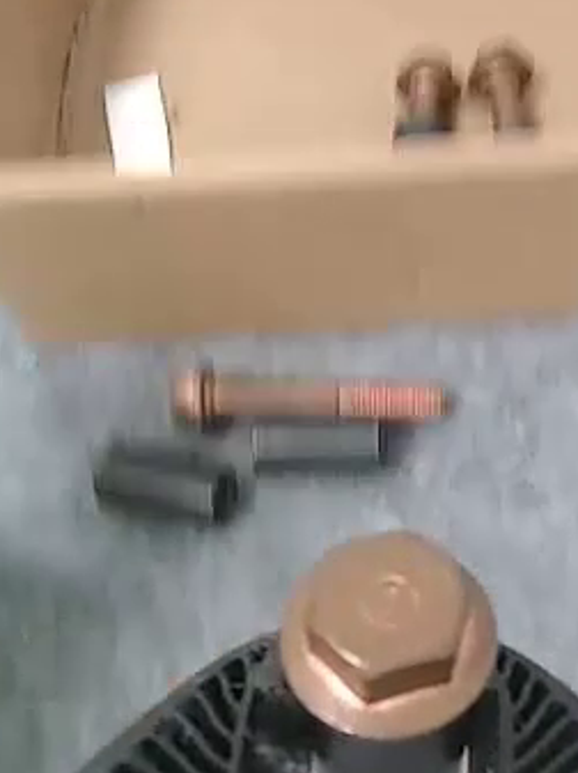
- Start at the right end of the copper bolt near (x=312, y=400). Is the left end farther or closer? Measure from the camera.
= Farther
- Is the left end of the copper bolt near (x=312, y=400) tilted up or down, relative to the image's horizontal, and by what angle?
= Up by 2 deg
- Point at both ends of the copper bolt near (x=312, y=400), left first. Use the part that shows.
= (x=173, y=394) and (x=446, y=406)
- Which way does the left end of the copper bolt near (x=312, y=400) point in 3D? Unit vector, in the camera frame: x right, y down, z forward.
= [-0.99, -0.03, 0.16]
